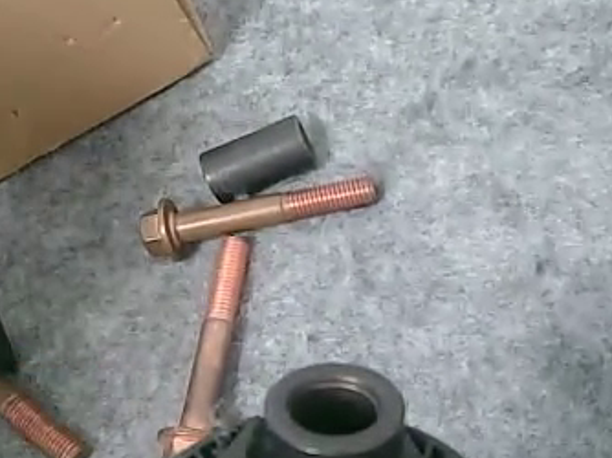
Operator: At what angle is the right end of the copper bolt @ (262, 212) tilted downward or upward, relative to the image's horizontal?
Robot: Upward by 12 deg
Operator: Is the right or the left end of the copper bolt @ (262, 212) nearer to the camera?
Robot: The right end
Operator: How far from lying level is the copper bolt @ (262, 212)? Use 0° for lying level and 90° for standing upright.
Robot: 4 deg
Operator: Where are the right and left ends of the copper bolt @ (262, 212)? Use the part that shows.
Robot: (378, 188) and (141, 237)
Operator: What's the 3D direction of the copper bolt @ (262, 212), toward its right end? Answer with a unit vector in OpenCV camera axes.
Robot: x=0.97, y=-0.21, z=-0.12
